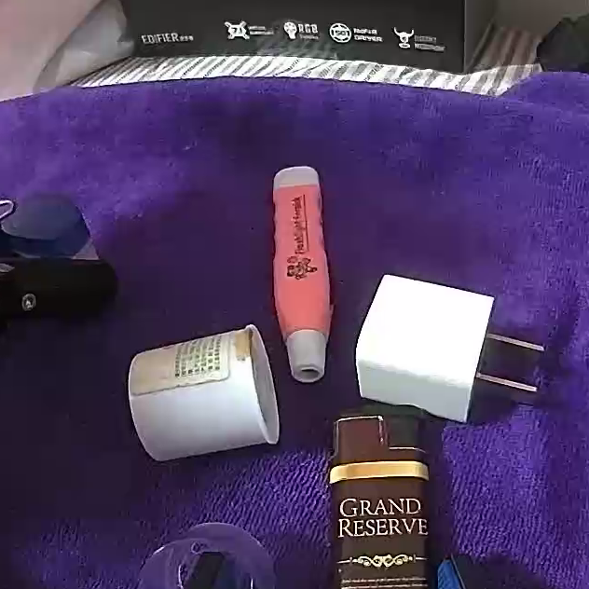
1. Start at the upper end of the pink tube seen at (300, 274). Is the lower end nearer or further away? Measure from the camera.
nearer
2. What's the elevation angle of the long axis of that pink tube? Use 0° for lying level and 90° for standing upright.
0 degrees
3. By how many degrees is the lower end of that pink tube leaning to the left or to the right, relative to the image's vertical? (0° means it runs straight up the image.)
4 degrees to the right
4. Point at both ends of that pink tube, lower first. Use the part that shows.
(309, 383) and (293, 166)
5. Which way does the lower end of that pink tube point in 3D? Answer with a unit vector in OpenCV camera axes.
(0.05, 0.75, -0.65)
